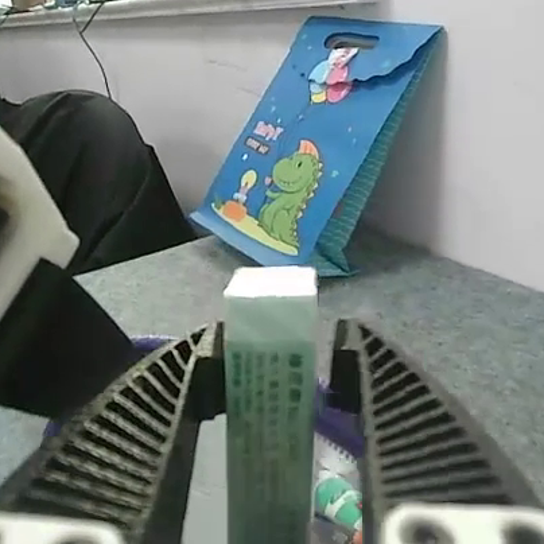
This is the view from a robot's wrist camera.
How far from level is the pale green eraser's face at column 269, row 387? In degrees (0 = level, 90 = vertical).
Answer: 87°.
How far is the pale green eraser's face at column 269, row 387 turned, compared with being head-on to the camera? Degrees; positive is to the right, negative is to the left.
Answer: -3
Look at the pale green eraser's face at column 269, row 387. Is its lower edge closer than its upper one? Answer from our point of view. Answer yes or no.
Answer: No.
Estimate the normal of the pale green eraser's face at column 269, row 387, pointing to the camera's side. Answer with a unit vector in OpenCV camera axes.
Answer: [-0.05, 0.38, -0.92]
